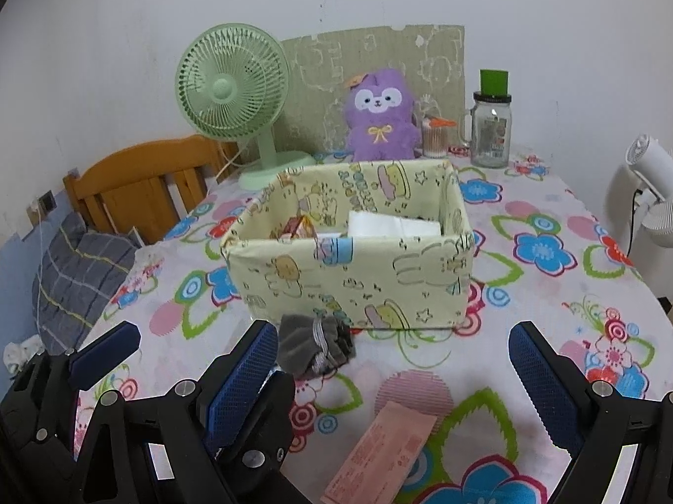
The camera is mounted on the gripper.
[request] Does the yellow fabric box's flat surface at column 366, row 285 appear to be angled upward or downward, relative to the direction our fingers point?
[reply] down
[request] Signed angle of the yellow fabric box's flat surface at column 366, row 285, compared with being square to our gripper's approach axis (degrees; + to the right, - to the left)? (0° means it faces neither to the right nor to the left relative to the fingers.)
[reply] -2
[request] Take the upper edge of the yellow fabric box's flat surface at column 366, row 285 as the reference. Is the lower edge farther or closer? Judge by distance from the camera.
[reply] farther
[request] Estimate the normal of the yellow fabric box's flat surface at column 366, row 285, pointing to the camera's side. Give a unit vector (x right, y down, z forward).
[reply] (-0.18, 0.61, -0.77)
